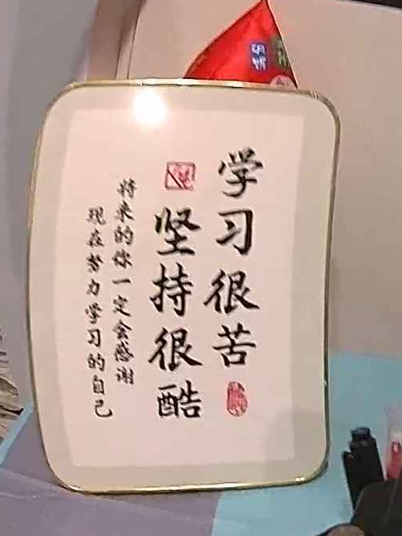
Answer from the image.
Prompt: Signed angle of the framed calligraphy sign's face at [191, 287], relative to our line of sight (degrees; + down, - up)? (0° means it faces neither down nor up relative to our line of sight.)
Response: 3

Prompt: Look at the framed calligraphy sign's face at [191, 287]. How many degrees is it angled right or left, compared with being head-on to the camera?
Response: Left by 4 degrees

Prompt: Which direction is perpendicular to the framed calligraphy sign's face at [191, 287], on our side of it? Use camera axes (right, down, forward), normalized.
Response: x=-0.05, y=0.01, z=-1.00

